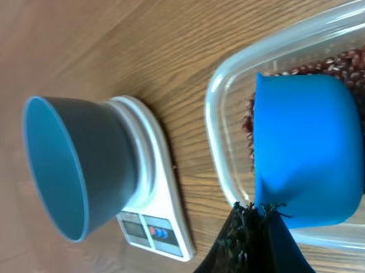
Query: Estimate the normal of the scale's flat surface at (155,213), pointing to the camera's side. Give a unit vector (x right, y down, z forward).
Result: x=-0.75, y=0.30, z=-0.59
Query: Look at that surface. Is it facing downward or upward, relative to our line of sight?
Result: Downward
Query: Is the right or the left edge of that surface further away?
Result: The left edge
